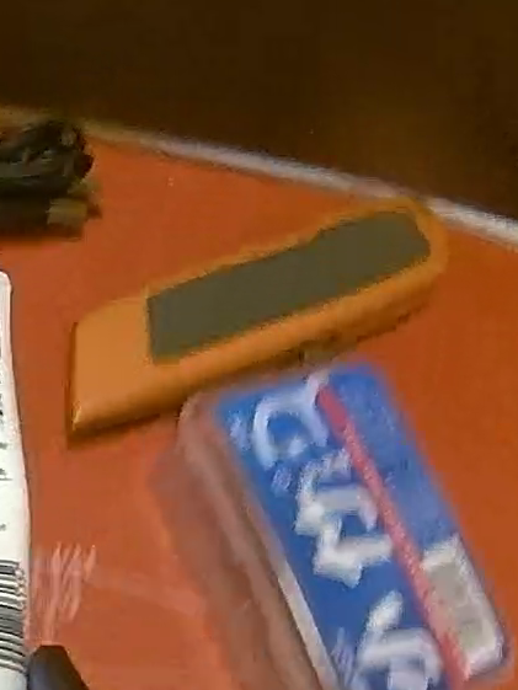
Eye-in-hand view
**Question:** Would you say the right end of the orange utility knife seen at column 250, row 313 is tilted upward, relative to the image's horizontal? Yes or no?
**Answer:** yes

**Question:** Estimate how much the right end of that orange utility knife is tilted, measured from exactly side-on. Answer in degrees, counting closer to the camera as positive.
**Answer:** -41

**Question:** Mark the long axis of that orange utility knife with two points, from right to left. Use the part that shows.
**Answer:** column 446, row 237 and column 53, row 390

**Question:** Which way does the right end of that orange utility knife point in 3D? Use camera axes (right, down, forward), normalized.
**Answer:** [0.73, -0.30, 0.62]

